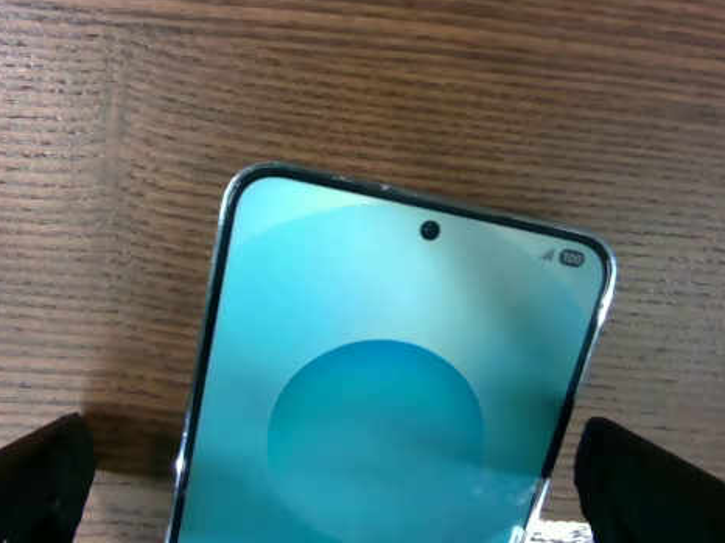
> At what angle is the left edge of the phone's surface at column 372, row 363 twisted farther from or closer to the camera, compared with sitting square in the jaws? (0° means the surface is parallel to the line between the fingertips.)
3° closer
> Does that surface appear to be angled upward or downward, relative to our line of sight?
Down
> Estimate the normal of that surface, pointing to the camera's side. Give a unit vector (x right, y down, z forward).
(0.09, 0.19, -0.98)
